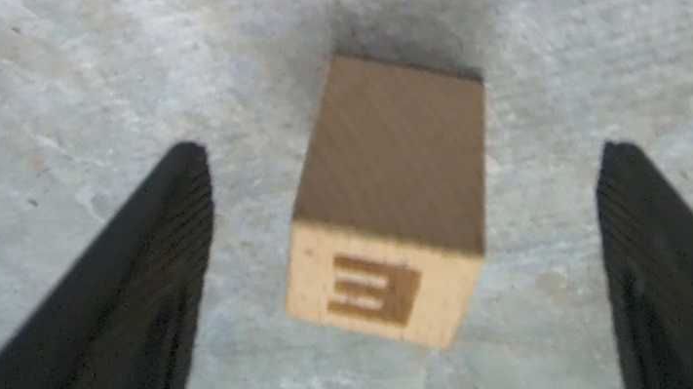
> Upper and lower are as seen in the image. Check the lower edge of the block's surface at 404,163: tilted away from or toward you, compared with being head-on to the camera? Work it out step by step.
Normal (right, down, forward): (0.05, -0.49, -0.87)
Result: toward
